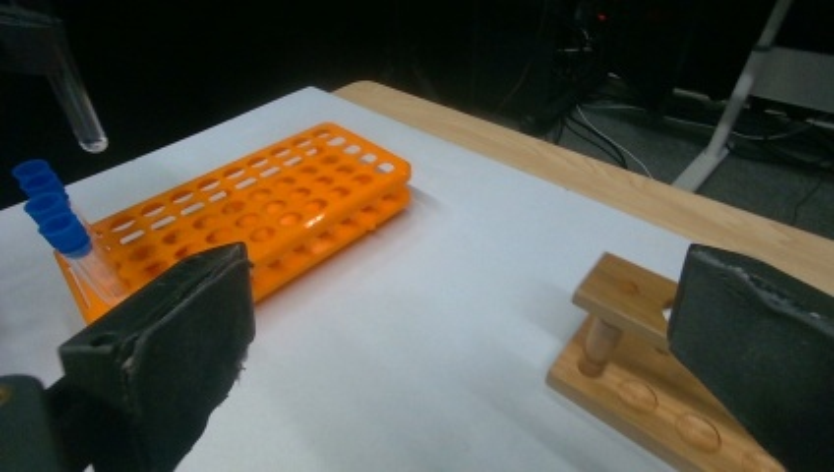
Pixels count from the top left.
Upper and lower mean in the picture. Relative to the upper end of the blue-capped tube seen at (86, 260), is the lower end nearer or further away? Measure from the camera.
Further away

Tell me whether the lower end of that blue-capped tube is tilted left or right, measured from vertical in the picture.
Right

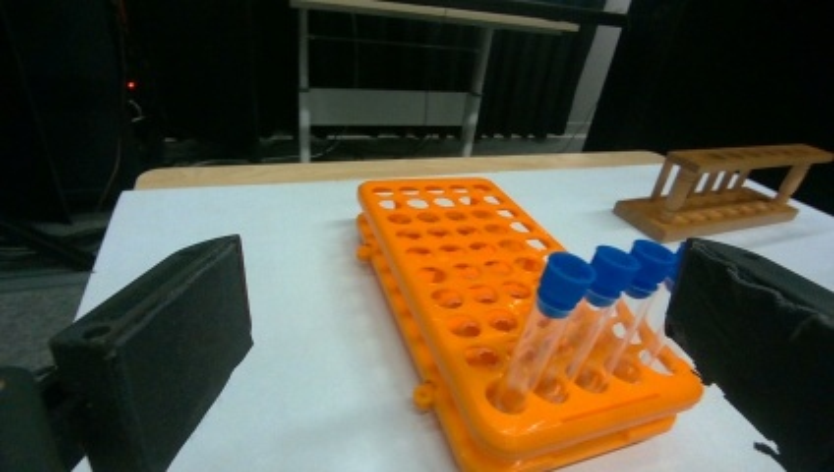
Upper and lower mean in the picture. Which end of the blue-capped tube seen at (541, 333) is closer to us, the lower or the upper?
Upper

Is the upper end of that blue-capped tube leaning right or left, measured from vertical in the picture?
Right

